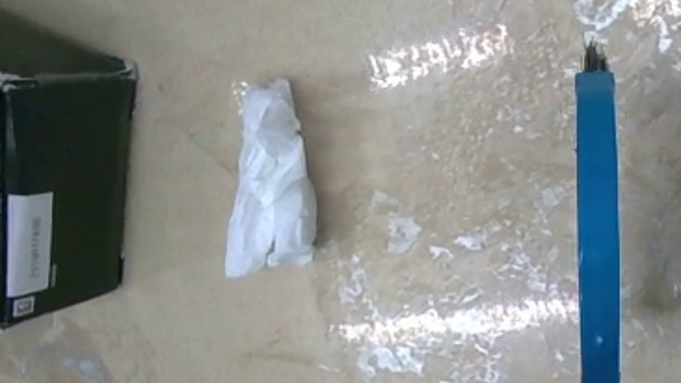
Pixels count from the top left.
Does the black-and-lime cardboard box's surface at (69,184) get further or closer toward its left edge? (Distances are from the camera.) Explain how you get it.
Normal (right, down, forward): [0.82, 0.35, -0.46]
Result: Closer.
